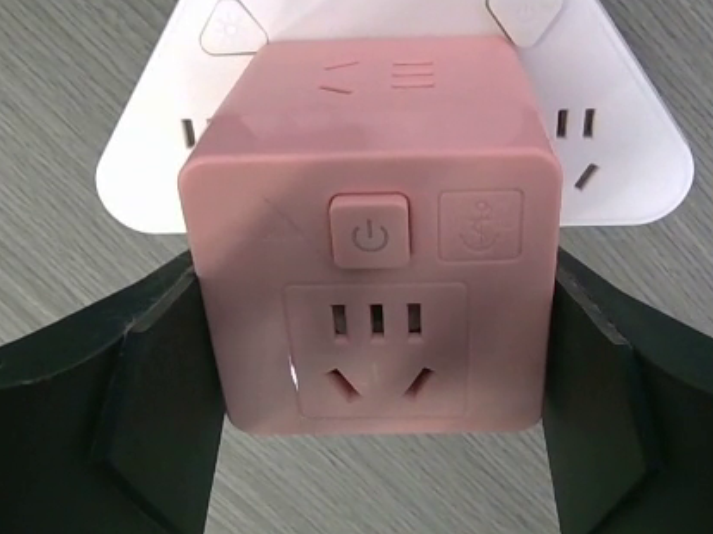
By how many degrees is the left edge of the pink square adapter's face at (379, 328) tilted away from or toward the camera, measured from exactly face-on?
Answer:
away by 3 degrees
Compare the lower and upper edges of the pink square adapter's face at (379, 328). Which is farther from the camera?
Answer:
lower
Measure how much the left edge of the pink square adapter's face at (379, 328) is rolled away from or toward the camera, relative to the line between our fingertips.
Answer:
away by 1 degree
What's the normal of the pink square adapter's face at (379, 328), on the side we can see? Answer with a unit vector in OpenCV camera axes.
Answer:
[-0.07, 0.53, -0.85]
